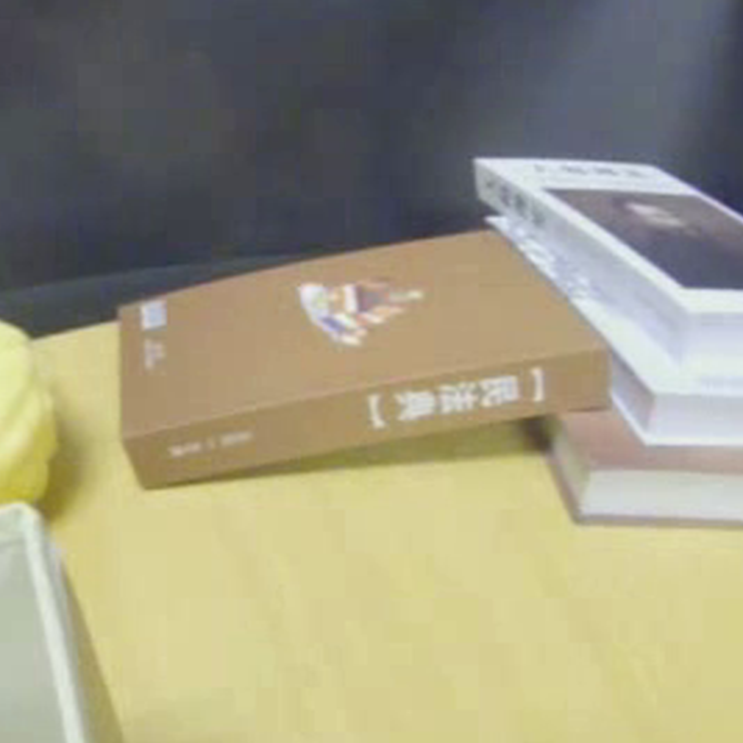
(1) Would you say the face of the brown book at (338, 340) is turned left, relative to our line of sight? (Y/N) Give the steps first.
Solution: Normal (right, down, forward): [-0.15, -0.82, -0.56]
Result: Y
